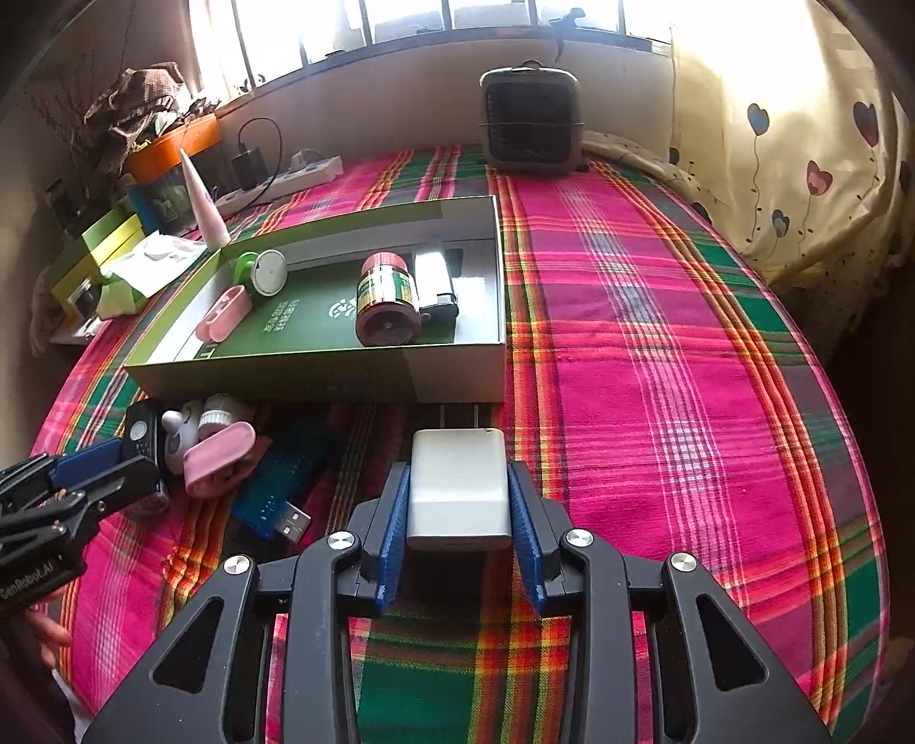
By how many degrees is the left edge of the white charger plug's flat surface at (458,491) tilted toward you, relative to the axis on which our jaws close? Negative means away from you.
-1
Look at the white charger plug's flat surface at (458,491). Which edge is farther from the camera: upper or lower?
the upper edge
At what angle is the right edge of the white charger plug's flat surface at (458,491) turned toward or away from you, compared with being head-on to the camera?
1° toward me
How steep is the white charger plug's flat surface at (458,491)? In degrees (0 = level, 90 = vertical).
5°
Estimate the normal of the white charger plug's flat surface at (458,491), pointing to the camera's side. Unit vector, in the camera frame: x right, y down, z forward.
(-0.01, -0.65, -0.76)
